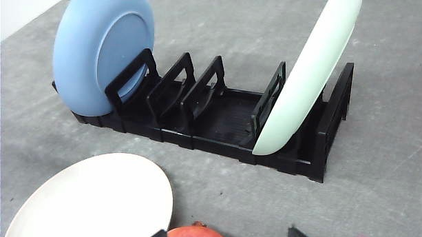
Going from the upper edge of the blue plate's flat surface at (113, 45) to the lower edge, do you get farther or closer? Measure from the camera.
Farther.
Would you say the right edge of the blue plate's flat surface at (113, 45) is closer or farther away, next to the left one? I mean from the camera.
Farther away.
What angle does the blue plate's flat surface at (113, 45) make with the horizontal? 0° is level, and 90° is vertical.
69 deg.
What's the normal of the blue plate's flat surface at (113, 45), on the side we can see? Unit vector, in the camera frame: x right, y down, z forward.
(0.86, 0.45, -0.24)
